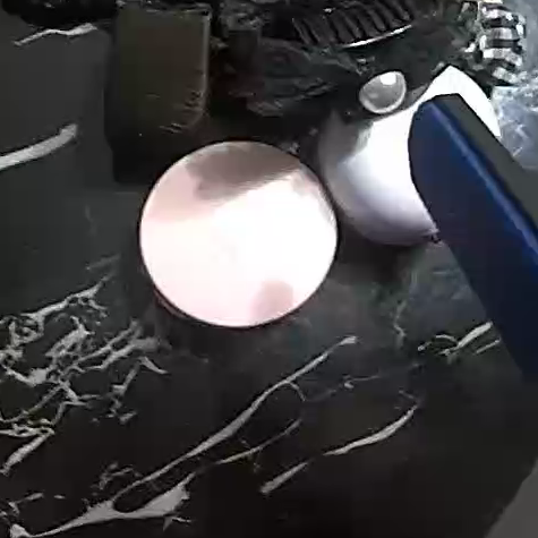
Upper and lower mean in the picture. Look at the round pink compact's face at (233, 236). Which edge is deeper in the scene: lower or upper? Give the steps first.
Normal (right, down, forward): (0.14, -0.10, -0.98)
Result: Upper.
